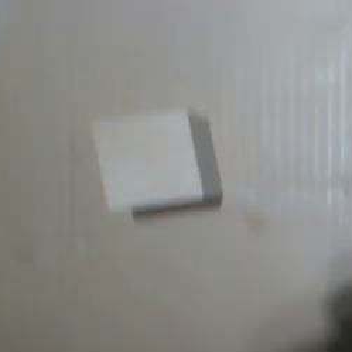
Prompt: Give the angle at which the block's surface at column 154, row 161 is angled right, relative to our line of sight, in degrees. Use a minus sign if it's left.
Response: -18

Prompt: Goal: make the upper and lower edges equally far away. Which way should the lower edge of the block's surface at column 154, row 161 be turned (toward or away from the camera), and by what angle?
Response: turn it 2 deg away from the camera

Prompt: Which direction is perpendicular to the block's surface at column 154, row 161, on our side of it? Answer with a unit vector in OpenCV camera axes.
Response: (-0.28, -0.01, -0.96)

